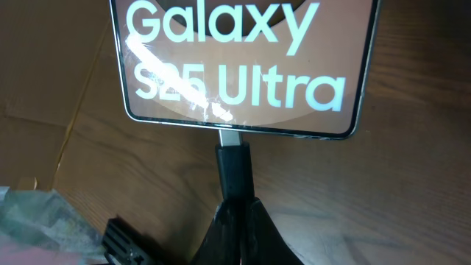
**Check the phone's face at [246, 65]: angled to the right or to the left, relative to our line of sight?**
To the left

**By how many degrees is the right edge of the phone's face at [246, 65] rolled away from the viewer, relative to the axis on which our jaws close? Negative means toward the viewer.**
-11

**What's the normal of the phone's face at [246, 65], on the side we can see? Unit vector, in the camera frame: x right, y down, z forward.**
[-0.19, 0.27, -0.94]

